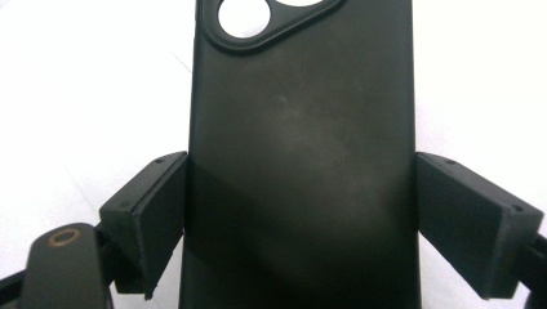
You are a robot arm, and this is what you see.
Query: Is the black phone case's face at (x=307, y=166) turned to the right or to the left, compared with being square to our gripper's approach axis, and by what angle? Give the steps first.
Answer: Normal (right, down, forward): [0.05, -0.03, -1.00]
Fingers: [-0.01, -0.30, 0.96]
Result: 2 degrees right
